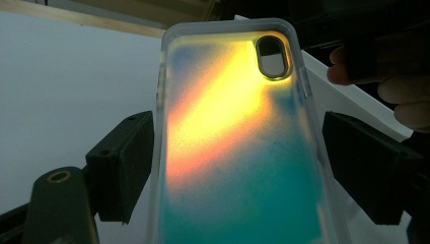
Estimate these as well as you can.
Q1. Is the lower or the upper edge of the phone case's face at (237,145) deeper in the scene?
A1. the upper edge

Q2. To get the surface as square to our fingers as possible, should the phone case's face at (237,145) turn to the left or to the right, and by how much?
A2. turn it 3 degrees to the right

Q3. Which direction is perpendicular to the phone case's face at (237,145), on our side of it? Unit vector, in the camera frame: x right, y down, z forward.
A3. x=-0.04, y=-0.42, z=-0.91

